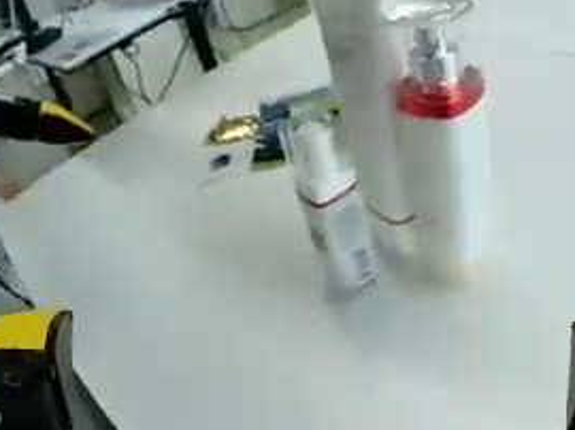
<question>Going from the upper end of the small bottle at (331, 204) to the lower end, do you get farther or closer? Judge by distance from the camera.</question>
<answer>farther</answer>
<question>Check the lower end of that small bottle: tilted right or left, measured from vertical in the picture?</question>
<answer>right</answer>
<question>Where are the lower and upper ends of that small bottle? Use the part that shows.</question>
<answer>(359, 290) and (302, 117)</answer>
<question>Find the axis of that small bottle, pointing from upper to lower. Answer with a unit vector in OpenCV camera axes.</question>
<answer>x=0.31, y=0.79, z=0.53</answer>
